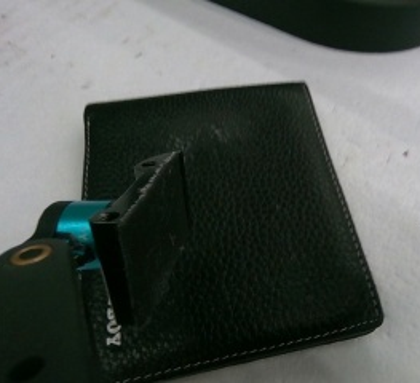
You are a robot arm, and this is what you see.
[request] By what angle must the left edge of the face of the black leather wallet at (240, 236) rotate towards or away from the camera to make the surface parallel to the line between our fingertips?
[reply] Turn it 2 degrees away from the camera.
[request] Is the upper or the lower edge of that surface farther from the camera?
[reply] Upper.
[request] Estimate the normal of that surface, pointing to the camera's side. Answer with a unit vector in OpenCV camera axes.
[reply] [-0.13, -0.51, -0.85]
